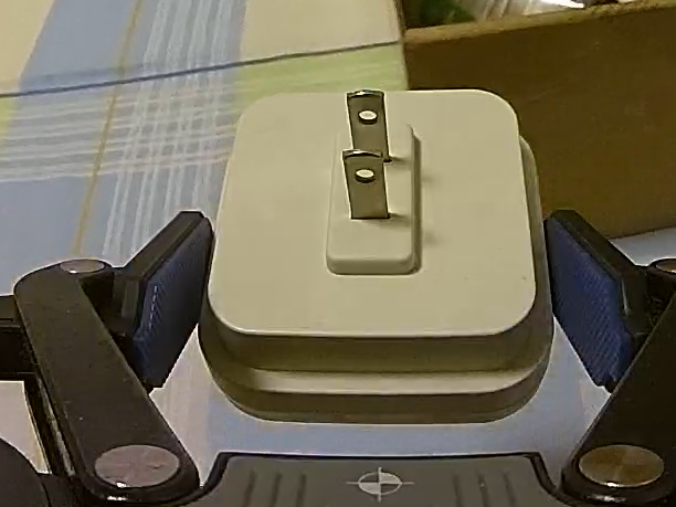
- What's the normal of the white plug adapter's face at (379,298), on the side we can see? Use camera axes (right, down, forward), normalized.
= (-0.11, -0.57, -0.82)
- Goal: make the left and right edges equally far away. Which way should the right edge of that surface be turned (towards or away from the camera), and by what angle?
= turn it 5° away from the camera
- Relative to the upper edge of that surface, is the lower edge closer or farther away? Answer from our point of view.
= closer
